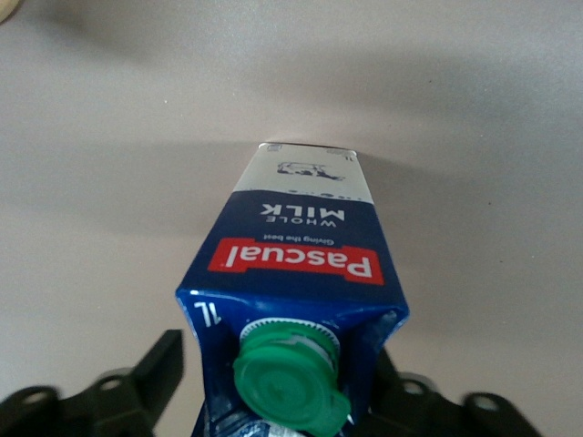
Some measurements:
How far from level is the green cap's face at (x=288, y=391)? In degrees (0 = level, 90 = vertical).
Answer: 10°
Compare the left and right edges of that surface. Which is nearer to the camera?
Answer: right
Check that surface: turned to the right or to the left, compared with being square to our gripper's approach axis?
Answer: left
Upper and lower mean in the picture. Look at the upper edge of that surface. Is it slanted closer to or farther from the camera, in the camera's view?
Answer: closer
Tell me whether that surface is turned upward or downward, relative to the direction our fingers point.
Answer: down
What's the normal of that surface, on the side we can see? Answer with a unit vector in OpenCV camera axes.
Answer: x=-0.21, y=0.33, z=-0.92
